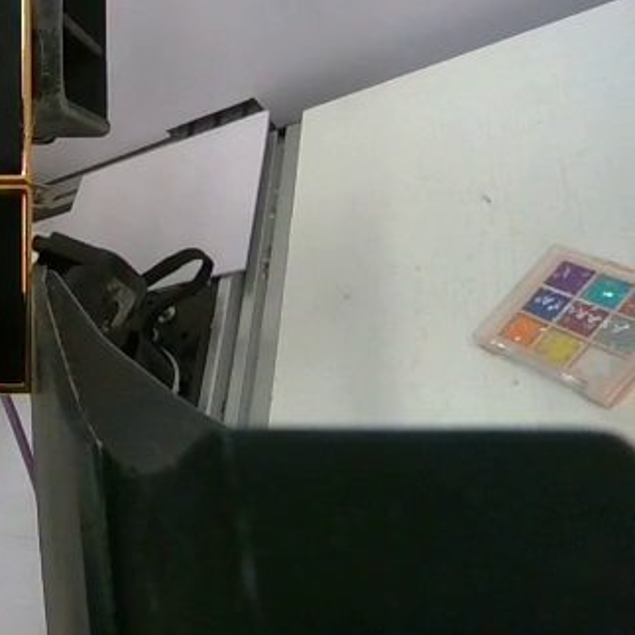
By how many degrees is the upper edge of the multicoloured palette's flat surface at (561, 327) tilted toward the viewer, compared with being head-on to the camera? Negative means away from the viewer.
-35
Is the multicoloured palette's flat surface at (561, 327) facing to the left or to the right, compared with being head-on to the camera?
to the left
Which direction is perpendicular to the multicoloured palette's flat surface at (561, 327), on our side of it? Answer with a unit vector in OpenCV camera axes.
(-0.40, -0.56, -0.73)
